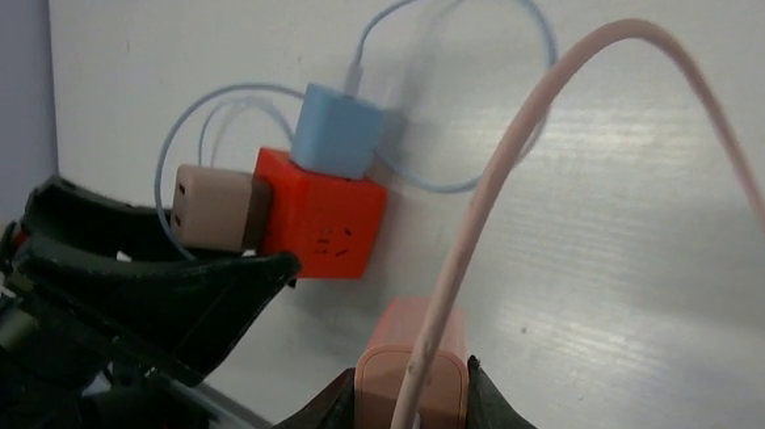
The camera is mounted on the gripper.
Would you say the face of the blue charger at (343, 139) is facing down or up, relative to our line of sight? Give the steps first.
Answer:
Normal (right, down, forward): (0.47, 0.32, -0.82)
Result: down
